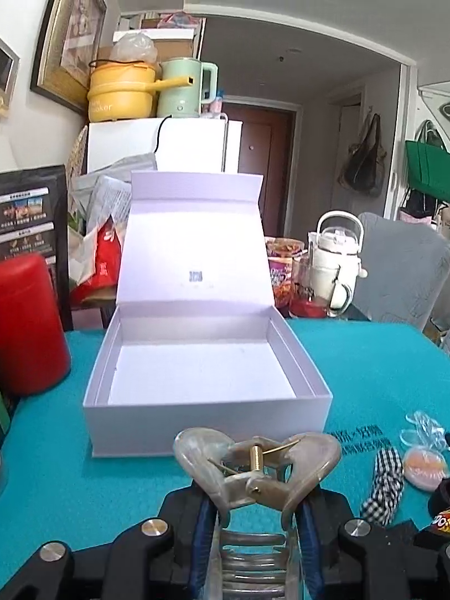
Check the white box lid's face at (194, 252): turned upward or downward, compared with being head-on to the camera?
Up

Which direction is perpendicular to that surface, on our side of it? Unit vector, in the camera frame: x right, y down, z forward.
(0.13, -0.55, -0.83)

